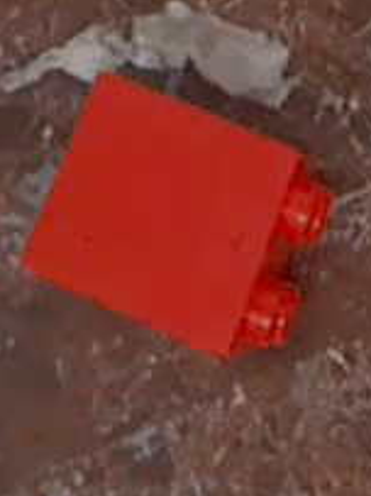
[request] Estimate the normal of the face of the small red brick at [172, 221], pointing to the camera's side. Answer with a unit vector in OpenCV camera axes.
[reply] x=-0.18, y=-0.03, z=-0.98
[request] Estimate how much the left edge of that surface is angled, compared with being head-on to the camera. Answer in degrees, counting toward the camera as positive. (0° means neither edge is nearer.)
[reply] -11
